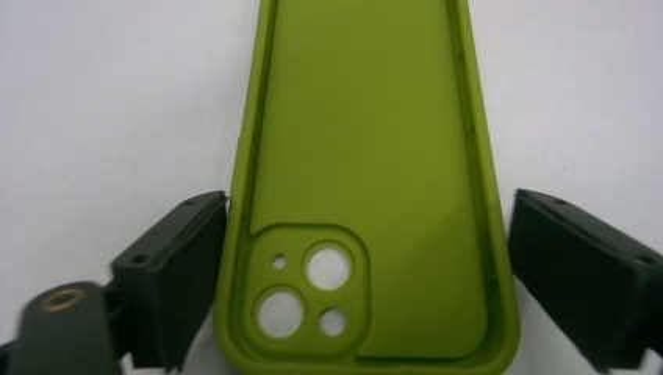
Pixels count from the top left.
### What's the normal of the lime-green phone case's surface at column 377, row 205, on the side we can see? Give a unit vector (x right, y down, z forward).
(-0.02, -0.36, -0.93)

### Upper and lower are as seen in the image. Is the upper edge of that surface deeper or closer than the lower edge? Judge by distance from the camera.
deeper

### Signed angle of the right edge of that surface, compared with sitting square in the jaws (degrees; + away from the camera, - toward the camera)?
-1

